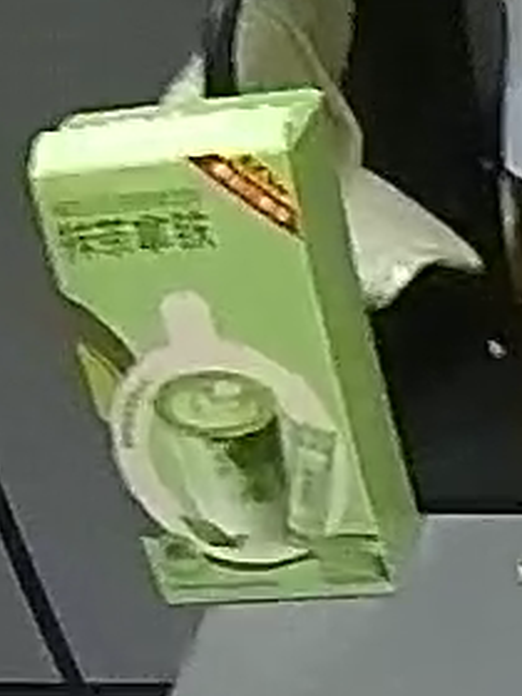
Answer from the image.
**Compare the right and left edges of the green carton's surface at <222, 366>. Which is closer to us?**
The right edge.

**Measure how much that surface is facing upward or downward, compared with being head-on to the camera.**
Downward by 36°.

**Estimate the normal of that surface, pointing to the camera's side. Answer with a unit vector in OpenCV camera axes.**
x=-0.30, y=0.55, z=-0.78

